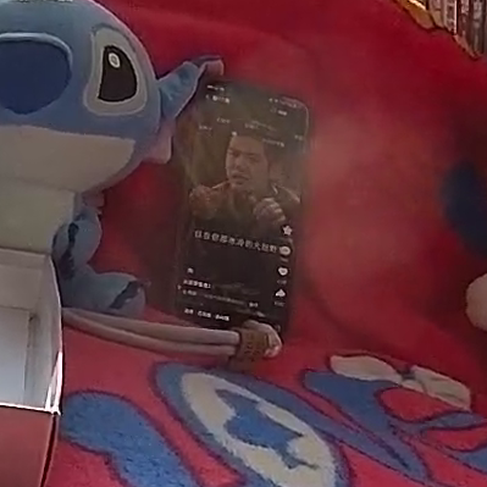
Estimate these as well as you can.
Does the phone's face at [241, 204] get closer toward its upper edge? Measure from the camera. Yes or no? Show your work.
Normal (right, down, forward): x=0.26, y=-0.18, z=-0.95
Result: No
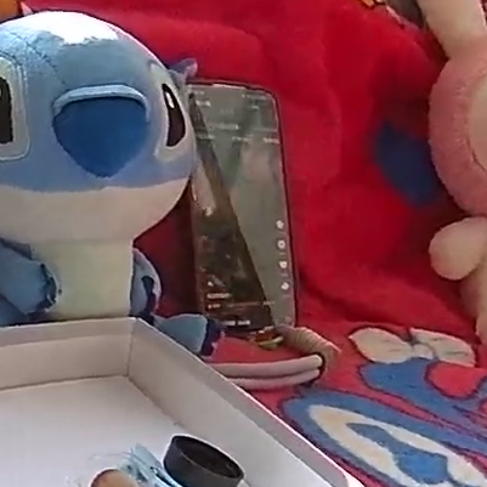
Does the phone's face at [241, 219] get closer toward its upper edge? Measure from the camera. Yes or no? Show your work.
Normal (right, down, forward): x=0.57, y=-0.10, z=-0.82
Result: No
